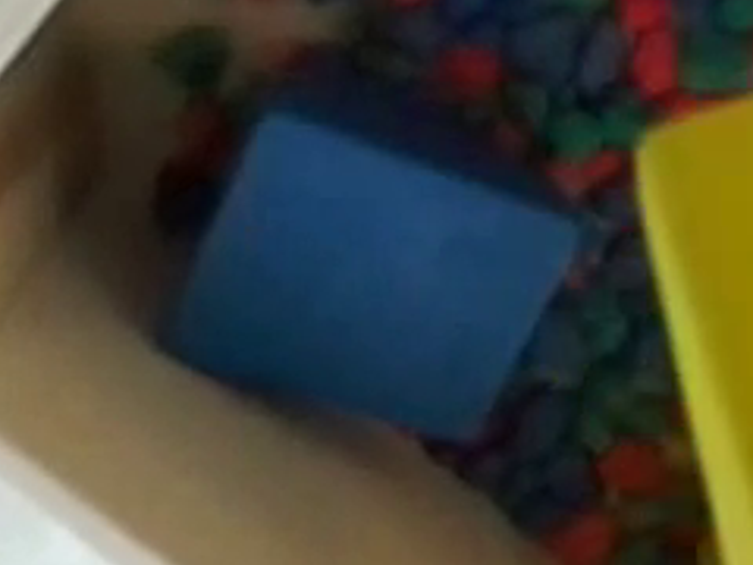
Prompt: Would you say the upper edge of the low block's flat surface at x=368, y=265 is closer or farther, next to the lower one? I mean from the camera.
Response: Closer

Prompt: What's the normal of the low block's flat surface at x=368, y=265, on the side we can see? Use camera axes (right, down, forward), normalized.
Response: [0.05, 0.54, -0.84]

